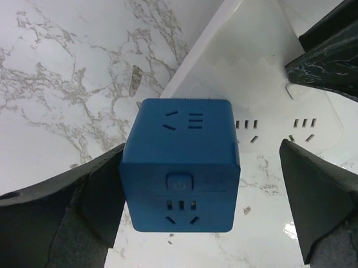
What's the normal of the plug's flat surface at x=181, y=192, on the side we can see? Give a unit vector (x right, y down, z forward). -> (-0.09, 0.57, -0.82)
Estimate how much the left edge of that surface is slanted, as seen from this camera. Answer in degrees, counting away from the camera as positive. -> 6
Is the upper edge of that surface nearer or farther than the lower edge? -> nearer
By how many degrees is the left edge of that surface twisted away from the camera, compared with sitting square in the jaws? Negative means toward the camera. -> 0
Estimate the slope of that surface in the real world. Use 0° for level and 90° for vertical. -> 7°
